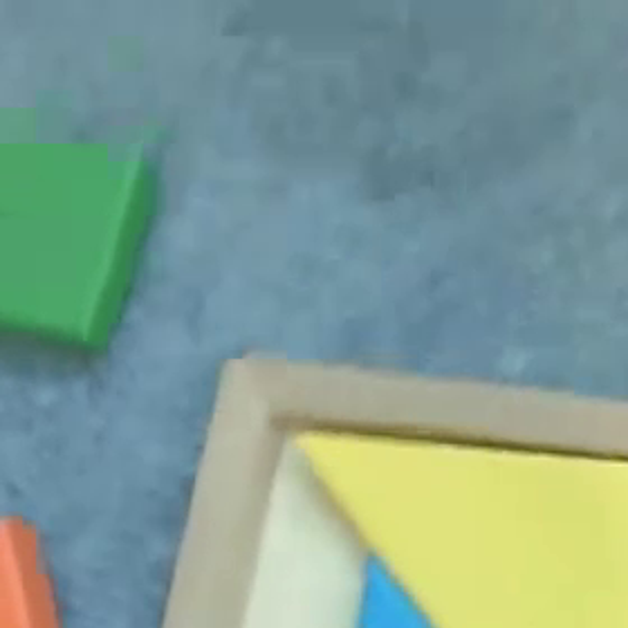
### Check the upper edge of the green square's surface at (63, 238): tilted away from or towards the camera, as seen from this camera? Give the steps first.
Normal (right, down, forward): (-0.32, -0.35, -0.88)
Result: Away from the camera.

